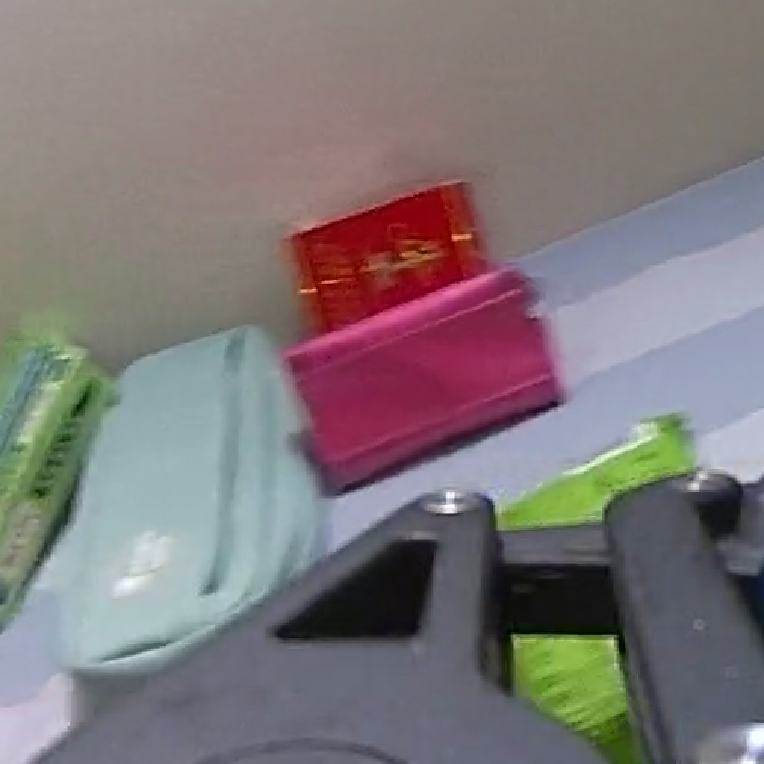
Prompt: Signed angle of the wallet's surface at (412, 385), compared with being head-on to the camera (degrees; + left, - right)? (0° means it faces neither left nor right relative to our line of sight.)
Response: 10

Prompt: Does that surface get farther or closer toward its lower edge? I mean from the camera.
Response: farther

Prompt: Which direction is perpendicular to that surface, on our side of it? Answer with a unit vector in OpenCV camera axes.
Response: [-0.20, 0.20, -0.96]

